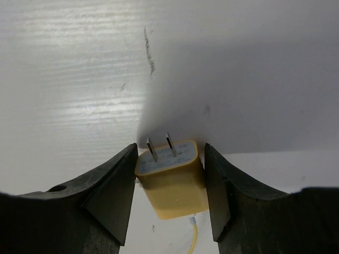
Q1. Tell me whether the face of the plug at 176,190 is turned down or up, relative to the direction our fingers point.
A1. up

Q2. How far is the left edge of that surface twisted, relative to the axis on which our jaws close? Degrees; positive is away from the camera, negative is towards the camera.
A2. 1

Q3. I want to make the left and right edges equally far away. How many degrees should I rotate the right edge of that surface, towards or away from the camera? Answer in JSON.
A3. {"turn": "away", "degrees": 3}

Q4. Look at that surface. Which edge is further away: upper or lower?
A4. lower

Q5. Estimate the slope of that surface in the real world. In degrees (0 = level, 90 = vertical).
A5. 5°

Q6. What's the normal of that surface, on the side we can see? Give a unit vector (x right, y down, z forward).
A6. [-0.07, 0.46, -0.88]

